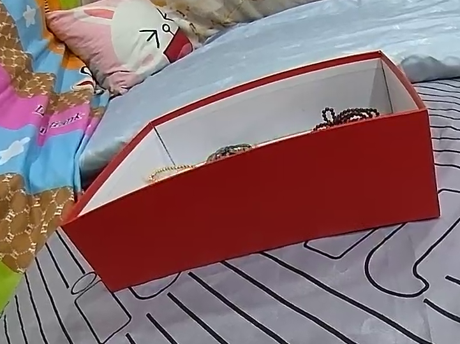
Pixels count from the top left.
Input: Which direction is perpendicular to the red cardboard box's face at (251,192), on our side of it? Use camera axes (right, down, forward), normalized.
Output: [-0.16, 0.49, -0.85]
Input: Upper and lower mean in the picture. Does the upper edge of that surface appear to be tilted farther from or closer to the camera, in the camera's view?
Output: Closer
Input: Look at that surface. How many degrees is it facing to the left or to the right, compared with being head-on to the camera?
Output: 8° left
